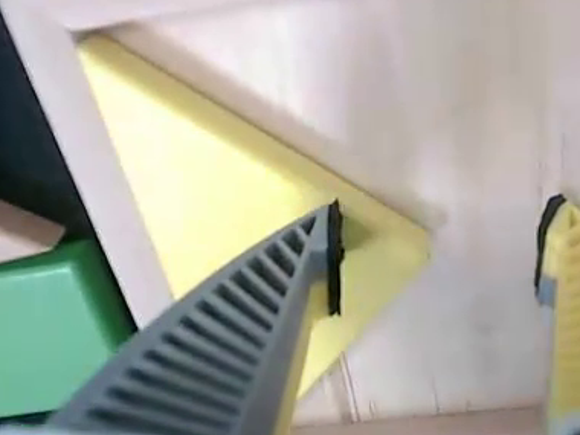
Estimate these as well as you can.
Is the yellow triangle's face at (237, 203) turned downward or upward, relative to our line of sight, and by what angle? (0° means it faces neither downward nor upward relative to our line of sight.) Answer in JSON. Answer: {"direction": "down", "degrees": 35}
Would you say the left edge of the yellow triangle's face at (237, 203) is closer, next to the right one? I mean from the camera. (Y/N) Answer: N
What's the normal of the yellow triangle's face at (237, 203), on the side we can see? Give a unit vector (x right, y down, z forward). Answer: x=-0.13, y=0.59, z=-0.80
